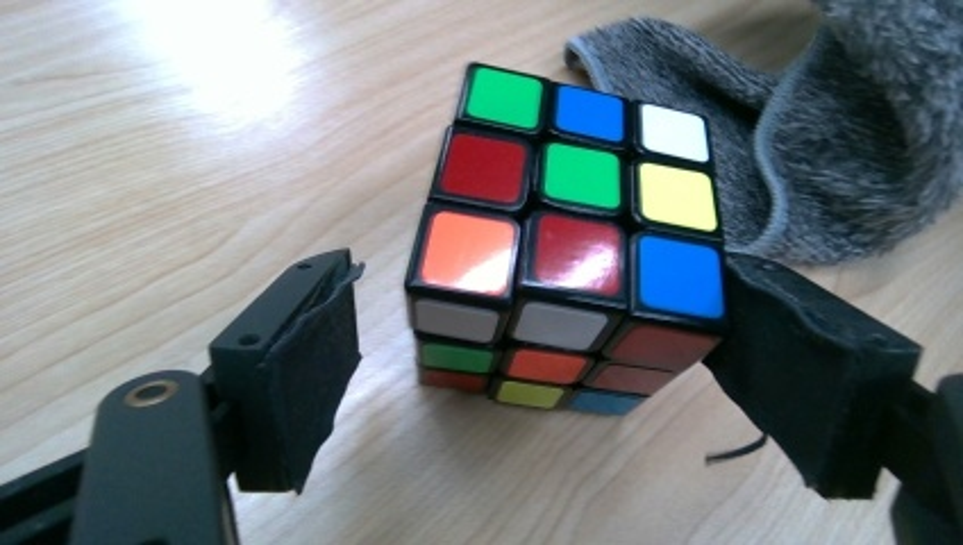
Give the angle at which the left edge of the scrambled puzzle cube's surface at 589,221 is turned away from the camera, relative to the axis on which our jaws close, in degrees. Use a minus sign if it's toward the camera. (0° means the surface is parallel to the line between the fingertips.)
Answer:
-6
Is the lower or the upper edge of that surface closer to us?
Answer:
lower
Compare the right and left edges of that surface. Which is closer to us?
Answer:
left
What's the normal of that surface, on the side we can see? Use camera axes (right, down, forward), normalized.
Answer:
(0.10, -0.44, -0.89)
